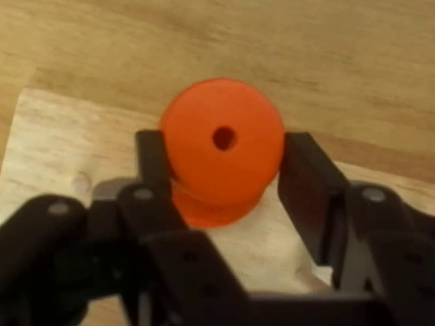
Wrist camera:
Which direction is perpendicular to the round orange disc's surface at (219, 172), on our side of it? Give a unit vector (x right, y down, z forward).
(0.14, -0.06, -0.99)

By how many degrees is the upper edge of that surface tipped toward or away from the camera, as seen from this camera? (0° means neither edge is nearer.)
2 degrees away from the camera

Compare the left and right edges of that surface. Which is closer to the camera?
the left edge

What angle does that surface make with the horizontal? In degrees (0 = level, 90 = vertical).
8 degrees

